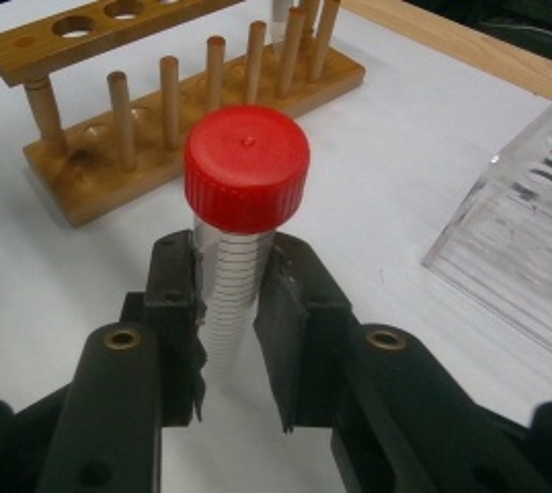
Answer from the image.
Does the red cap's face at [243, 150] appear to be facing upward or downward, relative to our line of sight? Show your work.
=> Normal (right, down, forward): [0.15, -0.55, -0.82]
Result: Up.
